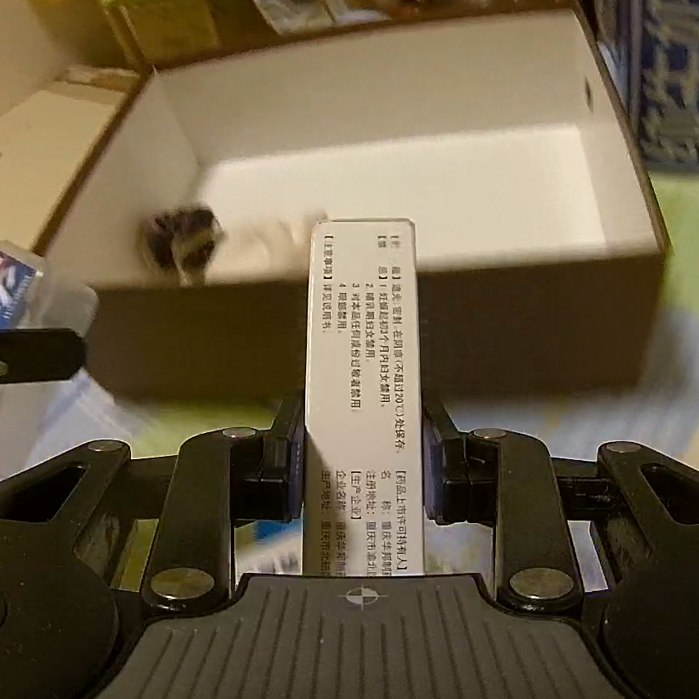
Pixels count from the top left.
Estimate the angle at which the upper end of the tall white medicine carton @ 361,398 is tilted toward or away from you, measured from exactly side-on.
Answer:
13 degrees away
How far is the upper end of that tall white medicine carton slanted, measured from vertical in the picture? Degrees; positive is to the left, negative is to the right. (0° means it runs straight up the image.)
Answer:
0
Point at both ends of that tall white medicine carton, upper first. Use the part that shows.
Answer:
362,218 and 361,576
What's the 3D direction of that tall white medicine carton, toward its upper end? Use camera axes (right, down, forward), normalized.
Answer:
x=0.01, y=-0.96, z=0.28
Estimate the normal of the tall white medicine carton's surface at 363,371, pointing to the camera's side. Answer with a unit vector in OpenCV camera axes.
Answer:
x=-0.01, y=-0.29, z=-0.96
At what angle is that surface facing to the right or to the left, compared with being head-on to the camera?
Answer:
0 degrees
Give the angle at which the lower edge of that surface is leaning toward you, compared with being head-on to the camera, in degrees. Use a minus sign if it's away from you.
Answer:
15
